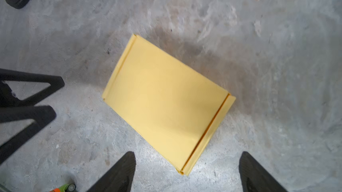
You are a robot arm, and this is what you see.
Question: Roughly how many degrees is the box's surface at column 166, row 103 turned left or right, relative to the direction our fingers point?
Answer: left by 21 degrees

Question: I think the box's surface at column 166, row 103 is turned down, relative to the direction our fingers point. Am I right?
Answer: nope

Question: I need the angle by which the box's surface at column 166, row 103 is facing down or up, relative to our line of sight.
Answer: down by 3 degrees

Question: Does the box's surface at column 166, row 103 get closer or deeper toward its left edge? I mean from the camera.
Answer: deeper

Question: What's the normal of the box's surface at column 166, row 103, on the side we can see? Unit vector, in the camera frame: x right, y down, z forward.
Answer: (-0.40, 0.00, -0.92)

